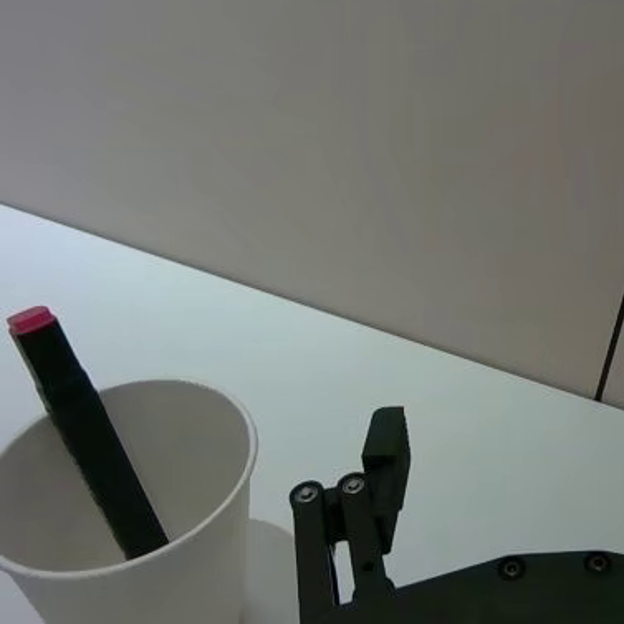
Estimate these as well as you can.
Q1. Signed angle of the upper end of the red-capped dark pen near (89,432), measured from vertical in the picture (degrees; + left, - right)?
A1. 27

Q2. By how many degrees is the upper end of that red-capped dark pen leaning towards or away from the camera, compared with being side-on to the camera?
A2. 21 degrees towards the camera.

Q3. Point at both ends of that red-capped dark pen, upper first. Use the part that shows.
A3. (27,310) and (150,553)

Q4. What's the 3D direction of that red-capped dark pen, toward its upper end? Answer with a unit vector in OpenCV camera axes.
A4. (-0.32, -0.89, -0.32)

